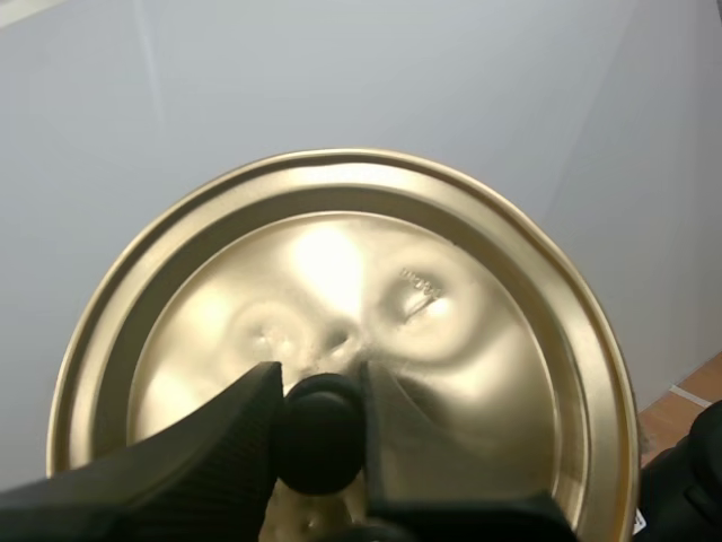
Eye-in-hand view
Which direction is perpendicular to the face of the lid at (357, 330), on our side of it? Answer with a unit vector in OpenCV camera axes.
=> x=-0.10, y=-0.16, z=-0.98
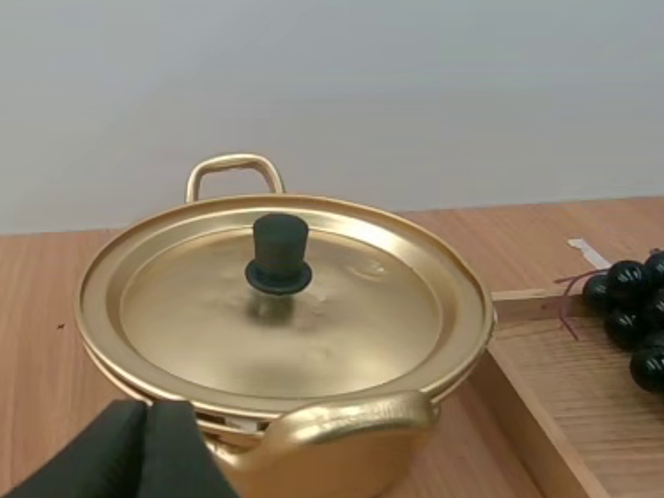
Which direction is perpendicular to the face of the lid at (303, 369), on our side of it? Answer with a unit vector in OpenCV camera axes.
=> x=0.06, y=-0.88, z=-0.48
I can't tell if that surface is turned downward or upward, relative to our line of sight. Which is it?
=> upward
